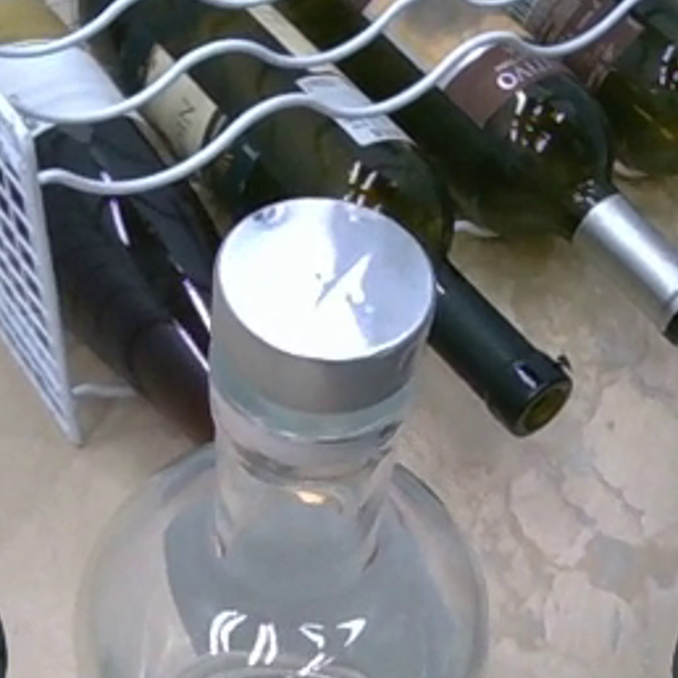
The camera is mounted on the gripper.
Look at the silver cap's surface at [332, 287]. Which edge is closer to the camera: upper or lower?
Lower
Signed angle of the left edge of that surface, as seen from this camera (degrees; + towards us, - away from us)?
7
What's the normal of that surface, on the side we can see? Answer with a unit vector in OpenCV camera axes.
(0.10, -0.62, -0.78)
